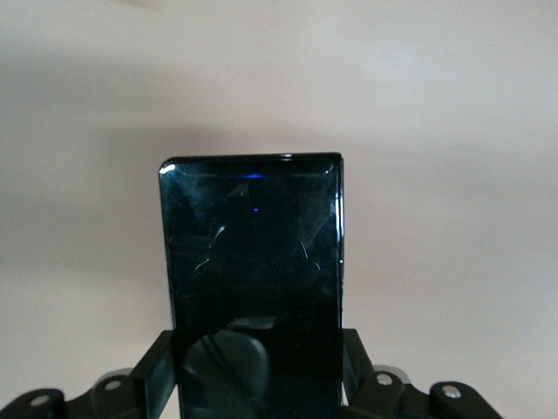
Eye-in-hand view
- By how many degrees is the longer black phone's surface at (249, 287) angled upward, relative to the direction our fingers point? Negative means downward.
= -4
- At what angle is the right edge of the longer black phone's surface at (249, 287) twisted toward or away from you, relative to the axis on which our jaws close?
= 0°
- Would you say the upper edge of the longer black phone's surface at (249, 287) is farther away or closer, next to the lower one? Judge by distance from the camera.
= closer
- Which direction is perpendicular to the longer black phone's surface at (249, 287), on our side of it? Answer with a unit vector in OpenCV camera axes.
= (-0.02, 0.14, -0.99)
